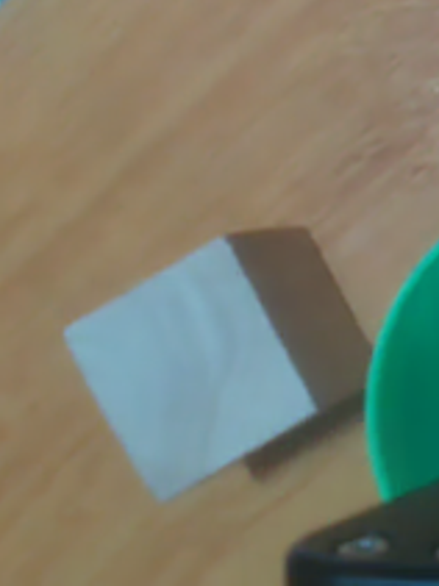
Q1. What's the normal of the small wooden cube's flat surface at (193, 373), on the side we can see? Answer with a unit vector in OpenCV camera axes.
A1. (-0.41, 0.09, -0.91)

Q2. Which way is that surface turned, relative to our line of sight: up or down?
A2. down

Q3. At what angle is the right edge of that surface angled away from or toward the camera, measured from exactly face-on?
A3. 25 degrees toward

